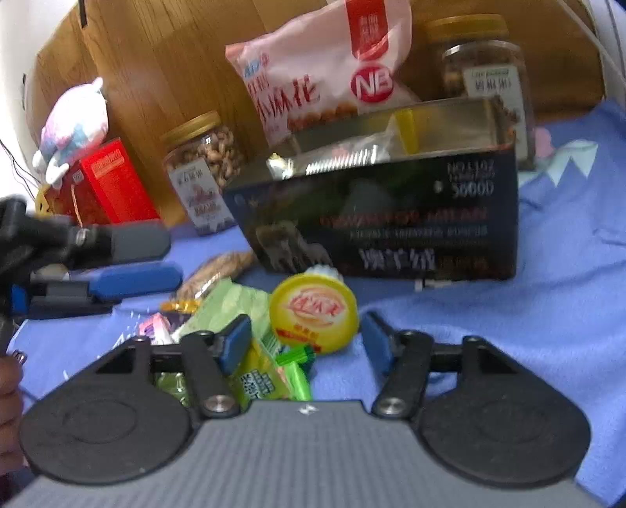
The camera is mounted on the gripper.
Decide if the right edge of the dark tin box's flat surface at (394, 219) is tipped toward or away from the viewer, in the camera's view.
toward the viewer

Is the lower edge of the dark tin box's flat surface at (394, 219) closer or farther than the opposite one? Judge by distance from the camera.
farther

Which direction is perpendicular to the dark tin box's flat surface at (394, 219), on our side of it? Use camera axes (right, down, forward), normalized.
x=-0.43, y=0.63, z=-0.65

